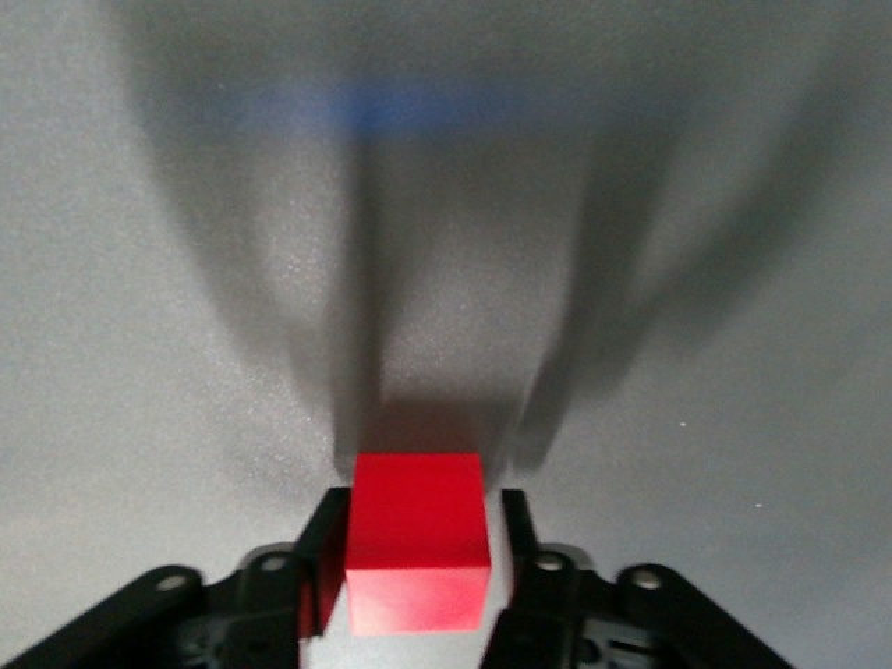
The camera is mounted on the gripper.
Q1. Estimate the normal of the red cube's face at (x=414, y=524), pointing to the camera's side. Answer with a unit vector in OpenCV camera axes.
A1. (0.06, -0.79, -0.60)

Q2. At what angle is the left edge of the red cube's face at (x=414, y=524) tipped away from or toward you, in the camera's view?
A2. Toward by 1°

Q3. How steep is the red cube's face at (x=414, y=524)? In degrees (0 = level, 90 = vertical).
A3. 90°

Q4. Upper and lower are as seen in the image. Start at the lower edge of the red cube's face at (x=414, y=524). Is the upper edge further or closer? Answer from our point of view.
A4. Further

